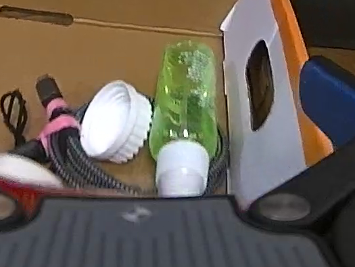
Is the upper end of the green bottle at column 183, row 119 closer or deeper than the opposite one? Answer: deeper
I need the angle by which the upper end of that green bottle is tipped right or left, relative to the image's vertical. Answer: right by 5 degrees
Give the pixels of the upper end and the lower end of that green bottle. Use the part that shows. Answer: column 189, row 41 and column 176, row 197
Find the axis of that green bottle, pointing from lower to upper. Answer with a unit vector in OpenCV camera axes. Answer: (0.06, -0.71, 0.70)
